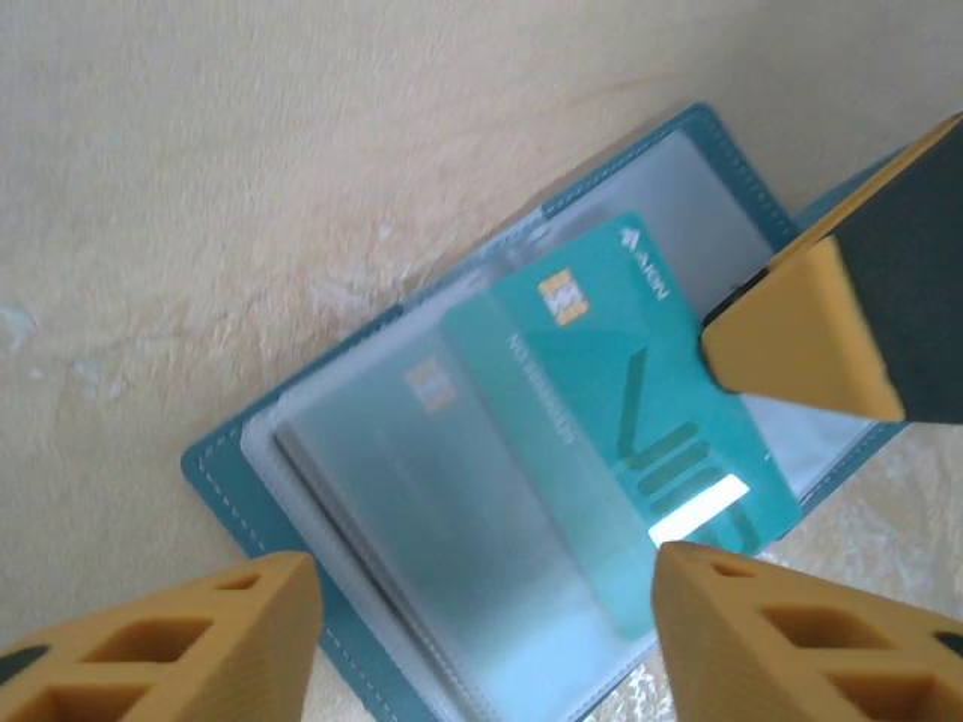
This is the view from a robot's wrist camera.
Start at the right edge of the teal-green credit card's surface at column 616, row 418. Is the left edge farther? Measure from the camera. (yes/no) no
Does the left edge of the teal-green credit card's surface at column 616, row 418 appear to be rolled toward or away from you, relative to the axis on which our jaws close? toward me
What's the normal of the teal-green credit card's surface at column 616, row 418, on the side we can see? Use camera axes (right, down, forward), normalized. x=0.20, y=-0.06, z=-0.98
